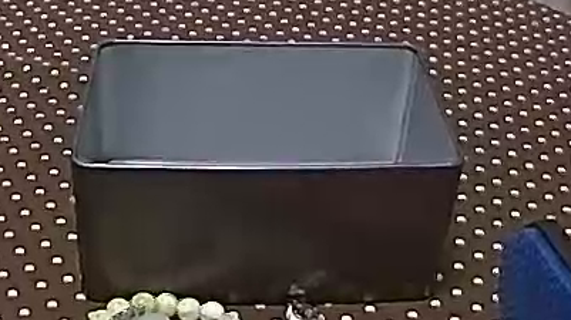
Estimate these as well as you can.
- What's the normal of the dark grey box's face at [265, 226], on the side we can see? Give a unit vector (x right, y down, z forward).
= x=0.08, y=0.58, z=-0.81
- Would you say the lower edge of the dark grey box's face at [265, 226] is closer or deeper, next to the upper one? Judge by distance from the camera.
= Deeper.
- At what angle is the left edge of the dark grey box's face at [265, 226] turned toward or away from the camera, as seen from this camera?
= 5° toward.
